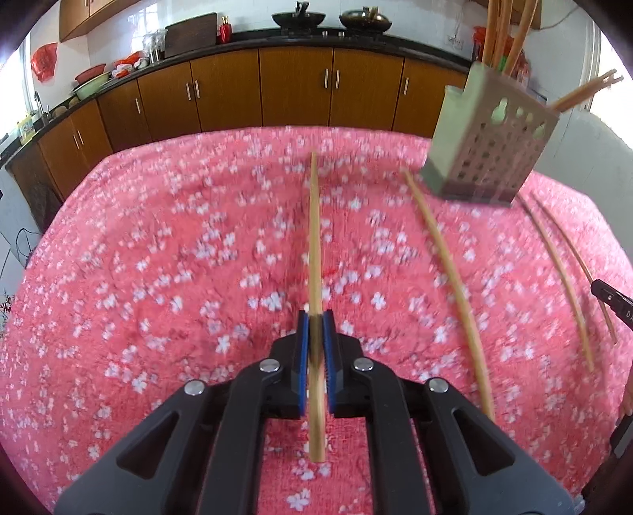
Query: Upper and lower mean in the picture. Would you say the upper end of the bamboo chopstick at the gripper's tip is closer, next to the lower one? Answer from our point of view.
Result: Nope.
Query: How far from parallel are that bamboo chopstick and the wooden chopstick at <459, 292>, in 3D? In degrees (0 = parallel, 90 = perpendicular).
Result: 3°.
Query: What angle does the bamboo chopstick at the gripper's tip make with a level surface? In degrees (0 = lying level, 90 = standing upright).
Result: 3°.
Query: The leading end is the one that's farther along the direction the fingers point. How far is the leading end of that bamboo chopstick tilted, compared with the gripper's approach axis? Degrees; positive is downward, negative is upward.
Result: -34
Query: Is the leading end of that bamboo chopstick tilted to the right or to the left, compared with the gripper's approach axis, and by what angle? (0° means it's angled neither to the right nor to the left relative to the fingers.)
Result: 0°.
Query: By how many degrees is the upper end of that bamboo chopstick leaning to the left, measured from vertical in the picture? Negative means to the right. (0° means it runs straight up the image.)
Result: 1
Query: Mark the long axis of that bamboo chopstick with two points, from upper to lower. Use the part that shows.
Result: <313, 152> and <317, 462>
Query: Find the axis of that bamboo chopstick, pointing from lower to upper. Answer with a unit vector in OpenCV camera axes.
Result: x=-0.01, y=-0.76, z=0.65
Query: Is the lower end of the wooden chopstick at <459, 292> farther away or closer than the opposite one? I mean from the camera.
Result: Closer.
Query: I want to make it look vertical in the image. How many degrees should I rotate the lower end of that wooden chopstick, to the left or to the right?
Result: Turn it to the left by 19°.
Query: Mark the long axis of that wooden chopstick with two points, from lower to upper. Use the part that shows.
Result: <489, 423> and <402, 168>
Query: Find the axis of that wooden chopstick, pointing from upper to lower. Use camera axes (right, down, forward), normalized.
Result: x=0.03, y=0.79, z=-0.61
